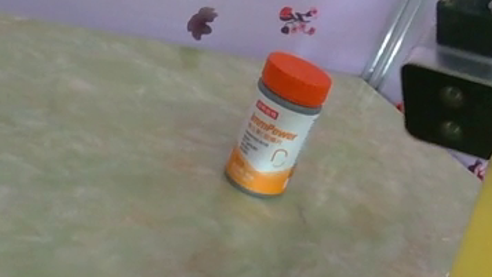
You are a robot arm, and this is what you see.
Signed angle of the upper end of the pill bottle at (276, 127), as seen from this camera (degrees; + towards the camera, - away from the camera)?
22
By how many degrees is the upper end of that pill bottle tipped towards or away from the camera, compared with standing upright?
Away by 2 degrees
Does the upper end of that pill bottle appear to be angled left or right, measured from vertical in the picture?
Right
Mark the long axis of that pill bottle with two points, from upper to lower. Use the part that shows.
(303, 59) and (250, 193)
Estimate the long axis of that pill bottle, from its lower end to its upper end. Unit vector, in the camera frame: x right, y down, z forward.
x=0.32, y=-0.86, z=-0.41
